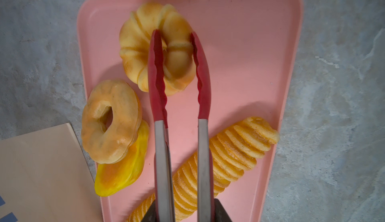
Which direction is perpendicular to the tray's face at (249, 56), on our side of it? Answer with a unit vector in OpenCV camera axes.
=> x=-0.15, y=0.14, z=-0.98
